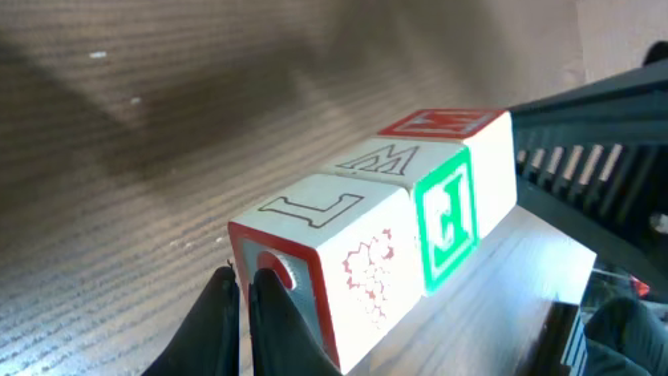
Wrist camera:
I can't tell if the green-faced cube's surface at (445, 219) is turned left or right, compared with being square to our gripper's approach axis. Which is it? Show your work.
Normal (right, down, forward): (0.76, 0.08, -0.65)
Fingers: (-0.17, -0.54, 0.83)
Result: Right

